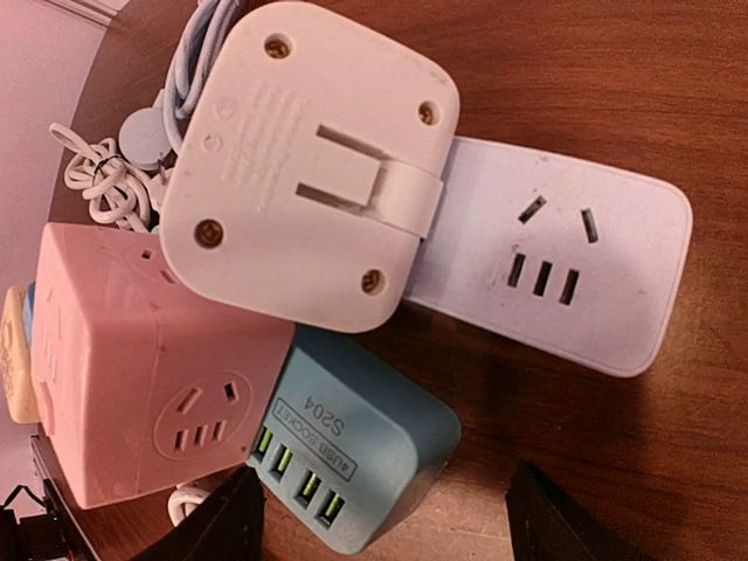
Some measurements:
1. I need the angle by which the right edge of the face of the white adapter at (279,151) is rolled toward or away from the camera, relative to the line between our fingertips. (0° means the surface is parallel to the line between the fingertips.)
24° away.
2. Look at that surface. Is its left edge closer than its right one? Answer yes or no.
Yes.
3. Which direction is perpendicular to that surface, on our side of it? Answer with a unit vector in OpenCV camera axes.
[0.38, 0.20, -0.90]
